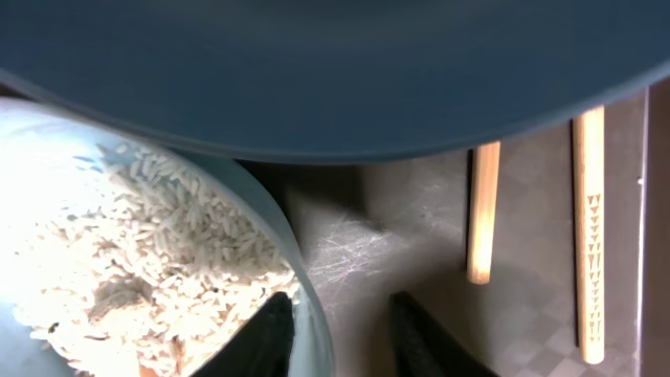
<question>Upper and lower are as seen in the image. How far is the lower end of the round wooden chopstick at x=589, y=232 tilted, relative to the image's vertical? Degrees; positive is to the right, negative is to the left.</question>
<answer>1</answer>
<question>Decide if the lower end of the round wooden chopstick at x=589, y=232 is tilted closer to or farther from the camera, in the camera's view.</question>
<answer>Farther</answer>
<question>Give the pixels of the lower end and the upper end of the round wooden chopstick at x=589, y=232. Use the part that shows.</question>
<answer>x=592, y=363 and x=586, y=109</answer>
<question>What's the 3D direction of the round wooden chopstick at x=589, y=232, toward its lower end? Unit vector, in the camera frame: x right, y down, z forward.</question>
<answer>x=0.25, y=0.92, z=0.30</answer>
